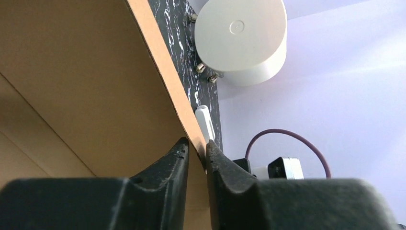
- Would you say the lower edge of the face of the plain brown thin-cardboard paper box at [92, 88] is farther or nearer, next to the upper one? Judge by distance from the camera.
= Farther.
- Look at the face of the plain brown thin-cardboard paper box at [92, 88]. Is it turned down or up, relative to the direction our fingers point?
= Up.
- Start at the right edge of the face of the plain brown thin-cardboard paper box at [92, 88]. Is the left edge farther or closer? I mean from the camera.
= Farther.
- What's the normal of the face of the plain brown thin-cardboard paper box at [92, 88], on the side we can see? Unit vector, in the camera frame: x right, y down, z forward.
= [-0.19, 0.61, -0.77]
